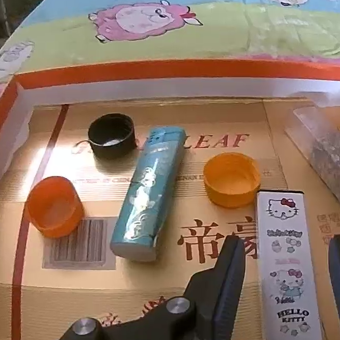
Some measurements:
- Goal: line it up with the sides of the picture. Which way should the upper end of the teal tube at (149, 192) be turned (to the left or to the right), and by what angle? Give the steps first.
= Ends: upper (172, 124); lower (132, 261)
Result: Turn it 16° to the left
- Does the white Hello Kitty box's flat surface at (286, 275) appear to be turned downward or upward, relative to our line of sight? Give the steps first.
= Normal (right, down, forward): (-0.09, -0.60, -0.80)
Result: Upward
